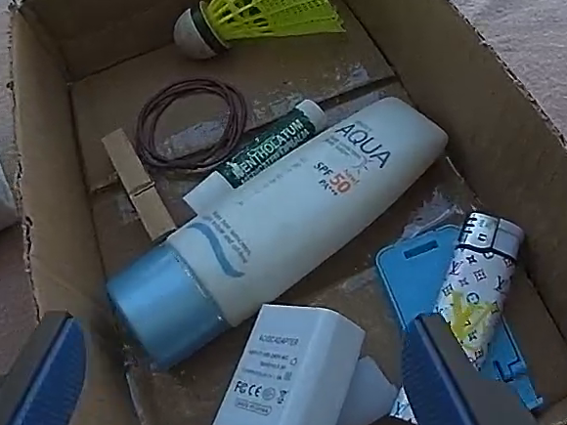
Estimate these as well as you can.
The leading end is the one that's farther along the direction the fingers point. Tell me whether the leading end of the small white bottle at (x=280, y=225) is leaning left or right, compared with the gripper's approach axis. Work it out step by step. Ends: right (x=428, y=111); left (x=129, y=336)
Axis, left to right (right, down, forward): (0.77, -0.58, 0.26)
Fingers: (-0.07, -0.33, 0.94)
Result: Right
